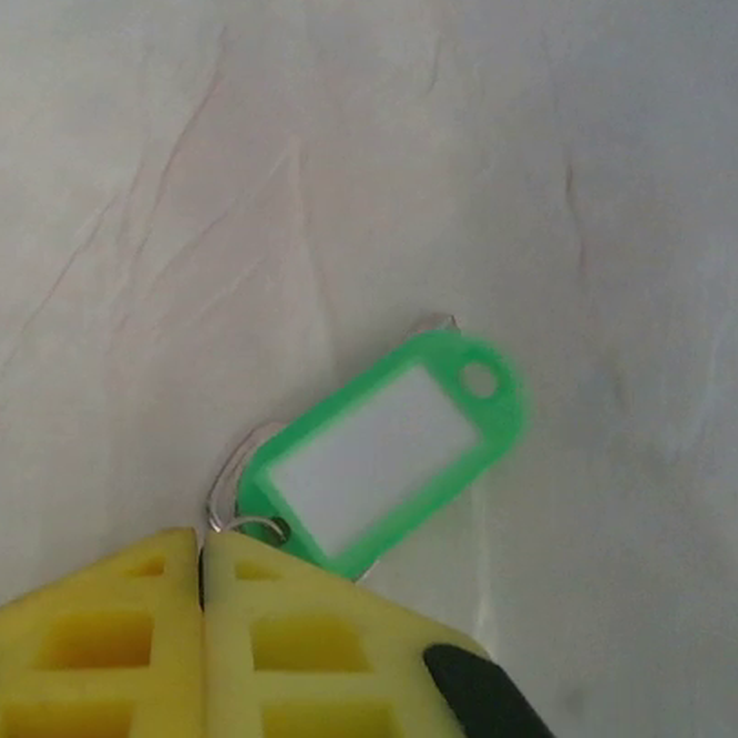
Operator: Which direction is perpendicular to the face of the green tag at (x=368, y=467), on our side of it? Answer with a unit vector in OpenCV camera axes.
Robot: (0.38, -0.27, -0.88)
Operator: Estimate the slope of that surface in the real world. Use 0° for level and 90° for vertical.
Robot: 1°
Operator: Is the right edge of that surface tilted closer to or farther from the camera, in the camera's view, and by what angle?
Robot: 23° farther
